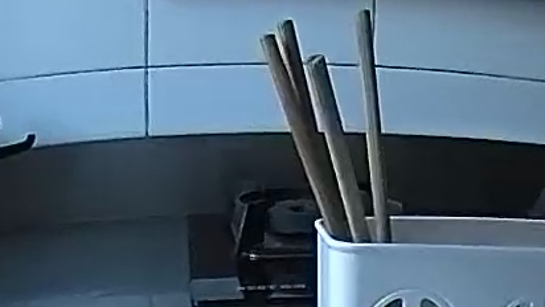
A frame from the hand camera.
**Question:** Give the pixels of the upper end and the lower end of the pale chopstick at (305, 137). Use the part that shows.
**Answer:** (266, 34) and (343, 241)

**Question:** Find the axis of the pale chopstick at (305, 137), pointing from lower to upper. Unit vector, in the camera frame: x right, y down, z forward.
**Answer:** x=-0.35, y=-0.94, z=-0.03

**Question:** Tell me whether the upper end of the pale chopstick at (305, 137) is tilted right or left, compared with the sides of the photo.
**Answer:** left

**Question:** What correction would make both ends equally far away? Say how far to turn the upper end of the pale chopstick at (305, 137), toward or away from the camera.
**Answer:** turn it 1 degree away from the camera

